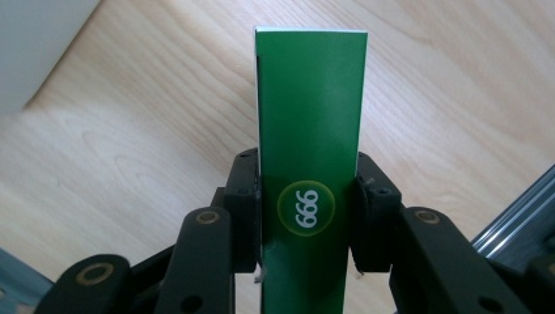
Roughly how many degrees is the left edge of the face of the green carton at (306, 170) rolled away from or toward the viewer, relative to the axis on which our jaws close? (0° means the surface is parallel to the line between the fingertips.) 0°.
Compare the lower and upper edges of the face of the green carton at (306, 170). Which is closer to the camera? The upper edge.
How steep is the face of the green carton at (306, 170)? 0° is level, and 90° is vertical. 3°.
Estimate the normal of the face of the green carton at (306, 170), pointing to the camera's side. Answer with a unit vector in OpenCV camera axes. (0.00, 0.26, -0.97)
